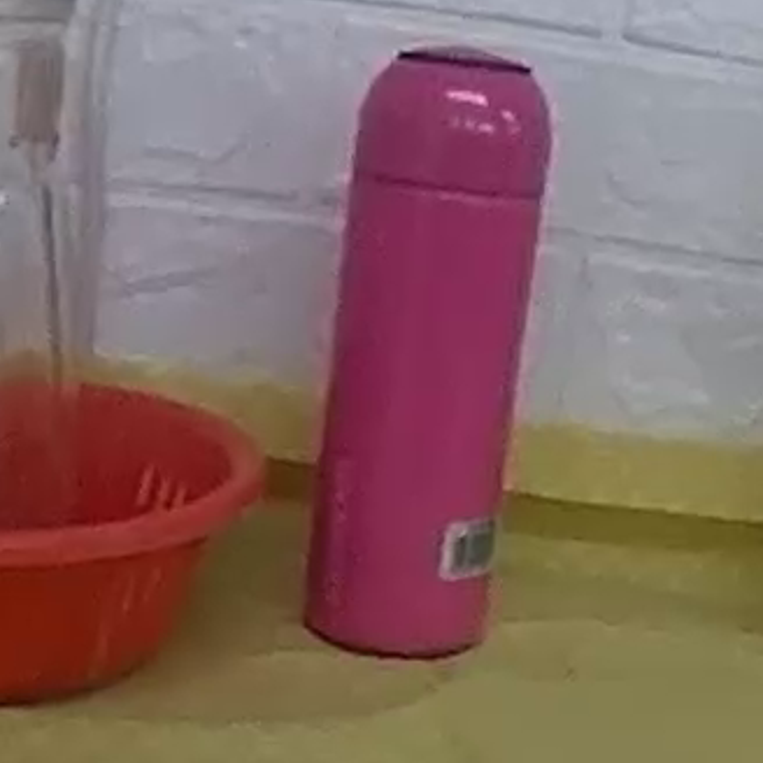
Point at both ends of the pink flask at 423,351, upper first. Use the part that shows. 467,51 and 384,654
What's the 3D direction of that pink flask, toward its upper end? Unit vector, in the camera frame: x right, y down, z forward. [0.12, -0.97, -0.20]
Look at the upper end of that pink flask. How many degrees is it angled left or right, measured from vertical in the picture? 8° right
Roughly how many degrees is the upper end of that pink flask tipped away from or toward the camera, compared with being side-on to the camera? 11° toward the camera
